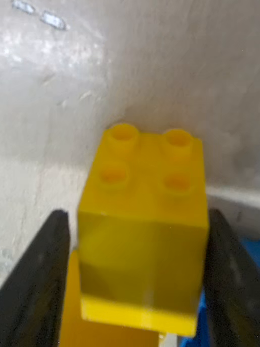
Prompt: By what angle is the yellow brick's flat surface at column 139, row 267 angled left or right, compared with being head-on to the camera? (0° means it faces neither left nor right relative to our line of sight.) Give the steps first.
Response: Normal (right, down, forward): x=-0.11, y=0.56, z=-0.82
Result: left by 7 degrees

